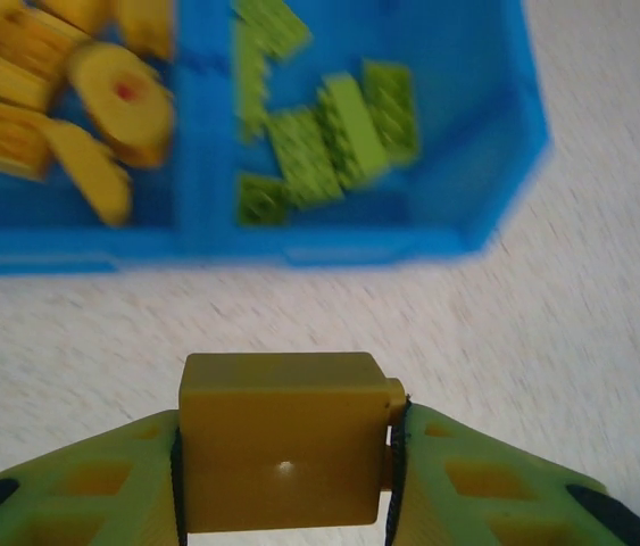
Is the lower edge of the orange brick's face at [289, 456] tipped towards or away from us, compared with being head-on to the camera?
away
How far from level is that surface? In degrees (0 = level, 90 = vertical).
25 degrees
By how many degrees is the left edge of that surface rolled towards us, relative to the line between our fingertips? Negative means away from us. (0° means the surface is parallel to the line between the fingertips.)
8
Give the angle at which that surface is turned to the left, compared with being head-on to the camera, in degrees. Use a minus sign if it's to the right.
-9
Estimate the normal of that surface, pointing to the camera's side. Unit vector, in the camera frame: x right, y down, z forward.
x=0.20, y=0.23, z=-0.95
